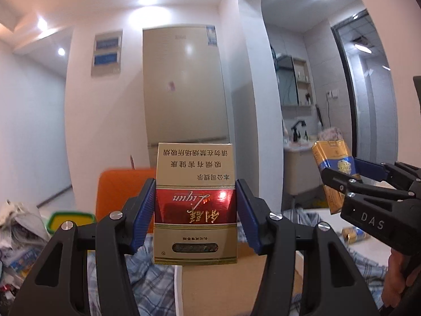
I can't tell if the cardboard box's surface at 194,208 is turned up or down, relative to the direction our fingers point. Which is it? up
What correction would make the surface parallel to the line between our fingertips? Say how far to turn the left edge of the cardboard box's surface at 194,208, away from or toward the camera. turn it 1° away from the camera
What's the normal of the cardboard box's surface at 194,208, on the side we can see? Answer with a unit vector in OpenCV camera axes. (0.11, -0.35, -0.93)
